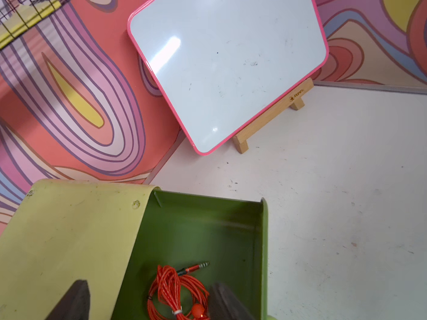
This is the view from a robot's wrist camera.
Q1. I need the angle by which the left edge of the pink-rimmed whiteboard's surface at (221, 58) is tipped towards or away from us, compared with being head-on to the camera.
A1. towards us by 28 degrees

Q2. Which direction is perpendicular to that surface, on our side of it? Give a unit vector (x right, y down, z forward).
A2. [0.44, 0.14, -0.89]

